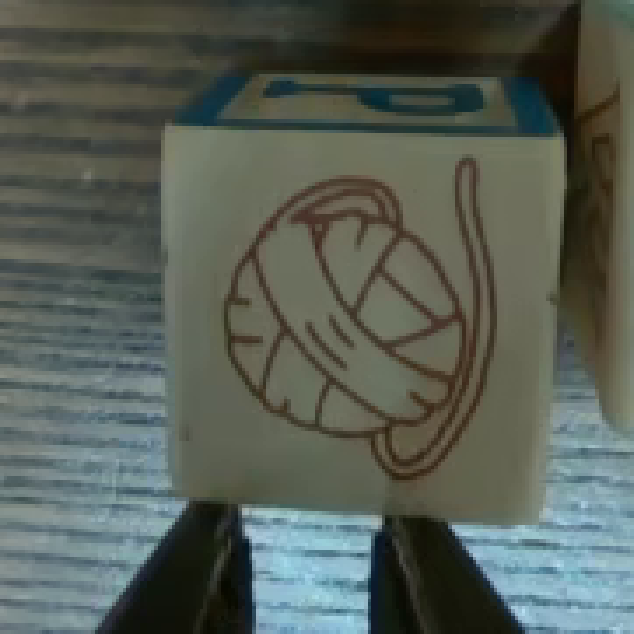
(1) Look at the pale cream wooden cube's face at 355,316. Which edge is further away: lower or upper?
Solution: The lower edge.
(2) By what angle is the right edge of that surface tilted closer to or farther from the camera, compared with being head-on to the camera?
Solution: Closer to the camera by 5°.
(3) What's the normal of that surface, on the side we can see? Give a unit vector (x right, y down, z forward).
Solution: x=-0.12, y=0.29, z=-0.95
